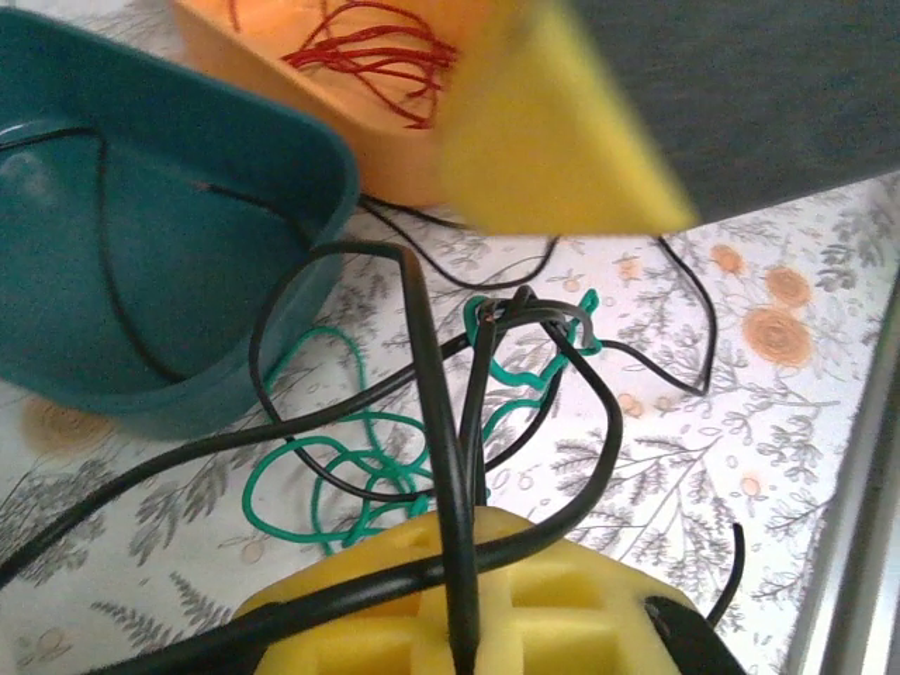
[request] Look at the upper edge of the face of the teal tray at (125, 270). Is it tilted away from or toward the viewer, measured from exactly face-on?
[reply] Away.
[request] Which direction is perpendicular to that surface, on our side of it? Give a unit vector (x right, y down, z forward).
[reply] x=0.11, y=-0.50, z=-0.86
